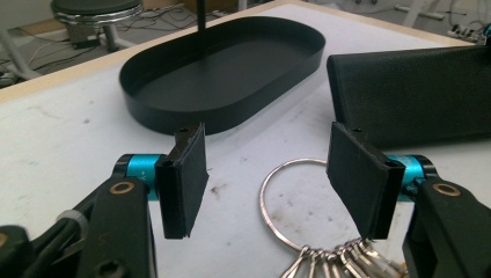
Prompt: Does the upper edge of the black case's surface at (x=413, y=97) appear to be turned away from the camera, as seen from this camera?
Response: yes

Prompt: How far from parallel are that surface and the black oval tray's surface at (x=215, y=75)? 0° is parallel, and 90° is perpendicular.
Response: 40°

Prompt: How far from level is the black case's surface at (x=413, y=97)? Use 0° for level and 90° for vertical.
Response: 40°

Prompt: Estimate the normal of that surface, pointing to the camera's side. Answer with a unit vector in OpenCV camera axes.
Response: (0.06, -0.12, -0.99)

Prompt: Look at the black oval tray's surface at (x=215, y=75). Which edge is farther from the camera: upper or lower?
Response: upper

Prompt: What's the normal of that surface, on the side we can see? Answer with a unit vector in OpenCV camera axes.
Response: (0.06, -0.73, -0.68)

